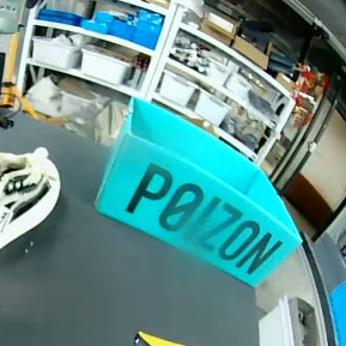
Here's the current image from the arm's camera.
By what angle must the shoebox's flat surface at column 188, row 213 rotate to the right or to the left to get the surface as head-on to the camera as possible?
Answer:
Turn it 5 deg left
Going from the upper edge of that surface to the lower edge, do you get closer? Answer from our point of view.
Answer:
No
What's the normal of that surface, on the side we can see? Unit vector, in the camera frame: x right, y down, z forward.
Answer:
[0.05, 0.45, -0.89]
